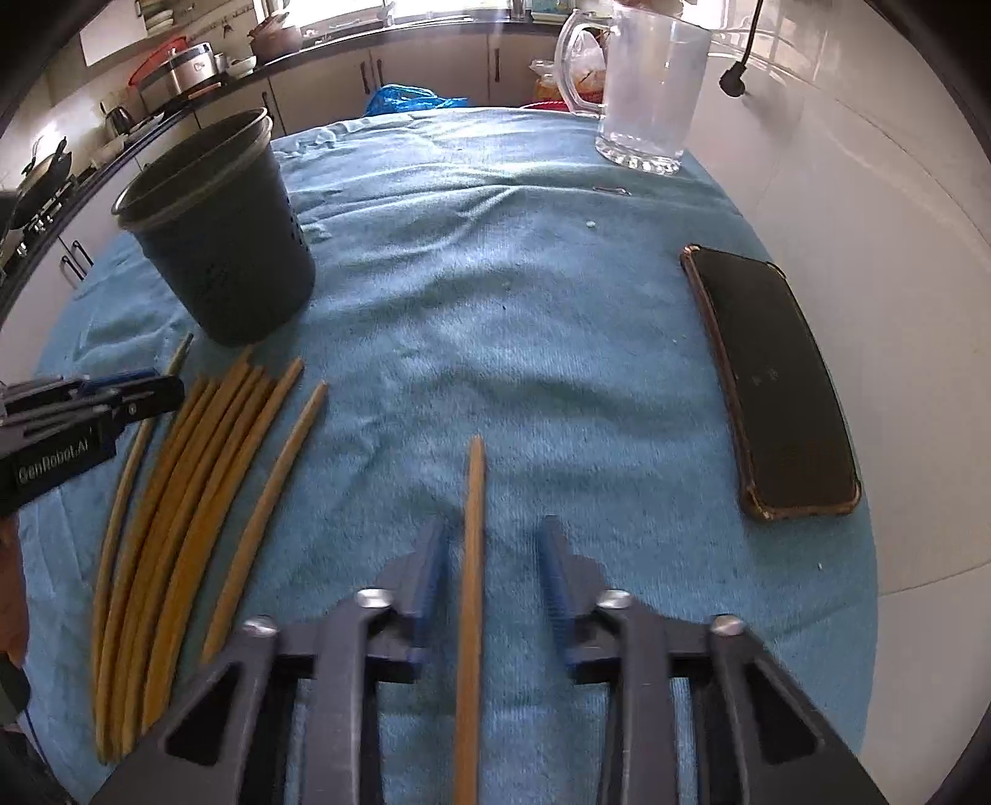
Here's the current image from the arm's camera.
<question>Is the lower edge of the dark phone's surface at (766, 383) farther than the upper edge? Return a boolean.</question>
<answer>False</answer>
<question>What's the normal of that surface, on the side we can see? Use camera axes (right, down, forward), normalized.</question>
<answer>x=-0.05, y=-0.48, z=-0.88</answer>
